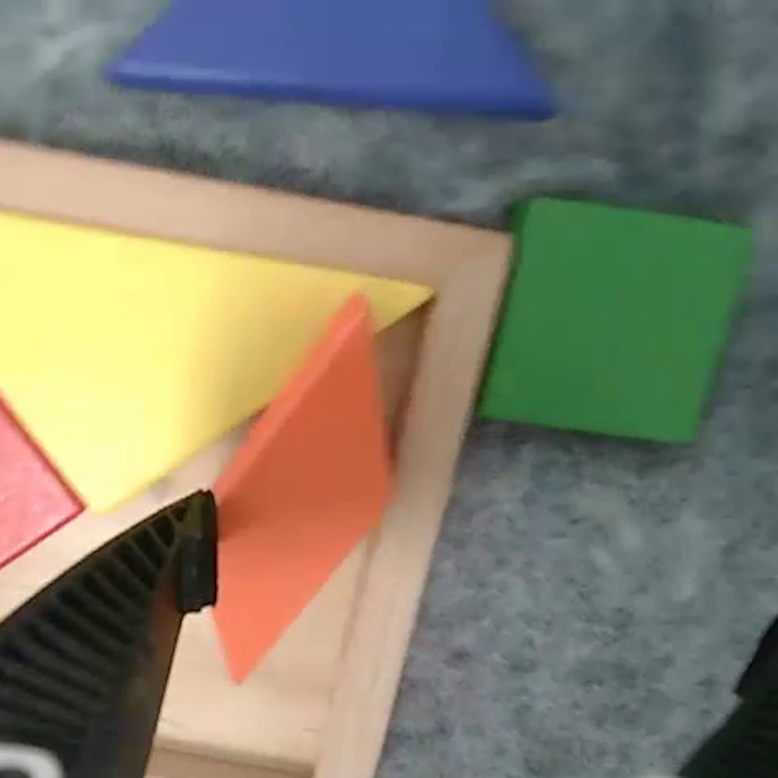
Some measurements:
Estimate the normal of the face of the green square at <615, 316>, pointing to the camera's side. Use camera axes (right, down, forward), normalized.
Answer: x=0.11, y=0.21, z=-0.97
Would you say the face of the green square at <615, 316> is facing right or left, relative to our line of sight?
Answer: Right
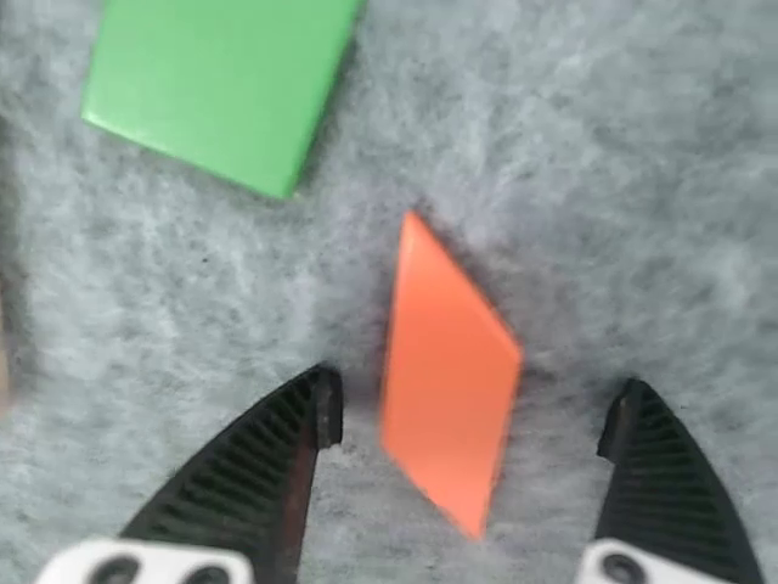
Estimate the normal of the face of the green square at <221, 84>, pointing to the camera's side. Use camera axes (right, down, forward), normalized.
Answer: x=0.02, y=0.38, z=-0.93
